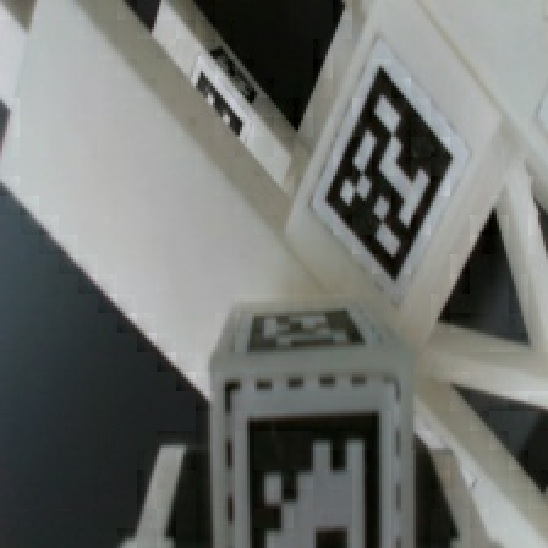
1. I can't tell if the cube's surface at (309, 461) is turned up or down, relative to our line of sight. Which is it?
Down
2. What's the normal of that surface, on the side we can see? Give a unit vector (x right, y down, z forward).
[-0.01, 0.12, -0.99]
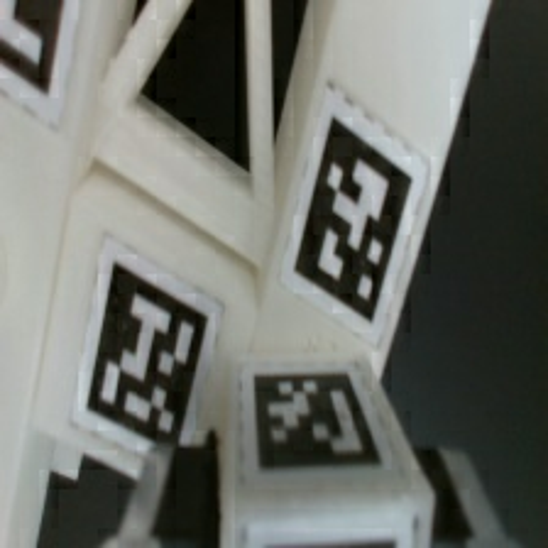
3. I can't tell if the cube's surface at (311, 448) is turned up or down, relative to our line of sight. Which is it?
Up
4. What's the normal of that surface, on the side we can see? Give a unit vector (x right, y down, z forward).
[0.05, -0.96, -0.27]
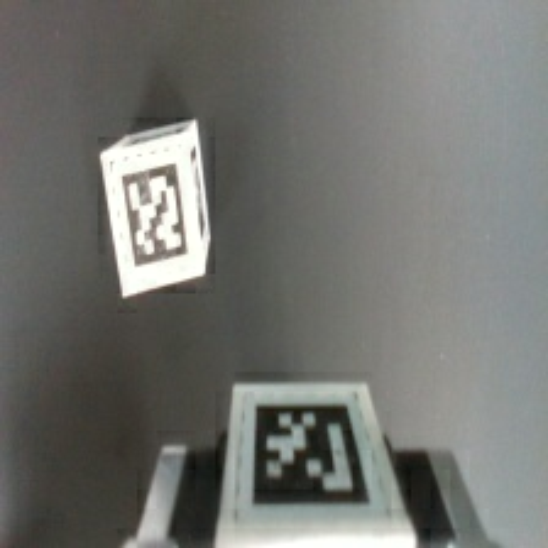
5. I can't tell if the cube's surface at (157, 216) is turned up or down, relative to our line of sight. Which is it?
Down
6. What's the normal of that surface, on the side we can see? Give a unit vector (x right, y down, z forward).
[0.13, 0.30, -0.94]
